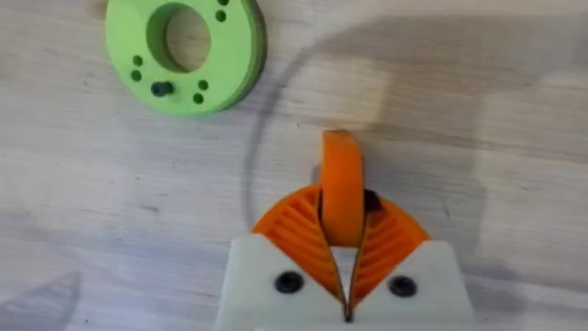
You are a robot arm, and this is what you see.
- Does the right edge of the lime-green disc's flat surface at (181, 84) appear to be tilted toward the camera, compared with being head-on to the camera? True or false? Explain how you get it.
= Normal (right, down, forward): x=-0.17, y=0.24, z=-0.96
Result: true
